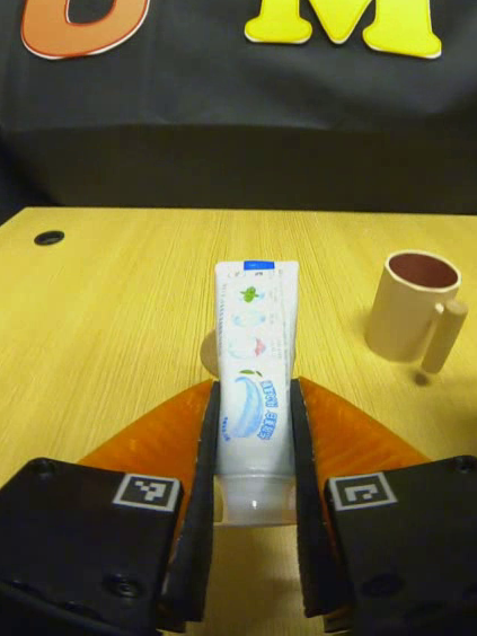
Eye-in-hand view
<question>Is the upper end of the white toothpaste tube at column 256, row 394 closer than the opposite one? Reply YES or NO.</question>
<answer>NO</answer>
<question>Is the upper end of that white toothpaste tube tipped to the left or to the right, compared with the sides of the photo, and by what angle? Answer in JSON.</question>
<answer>{"direction": "right", "degrees": 1}</answer>
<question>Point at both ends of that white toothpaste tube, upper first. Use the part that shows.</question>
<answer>column 258, row 261 and column 255, row 525</answer>
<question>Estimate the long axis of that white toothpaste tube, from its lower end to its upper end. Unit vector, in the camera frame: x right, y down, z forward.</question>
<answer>x=0.04, y=-0.91, z=0.42</answer>
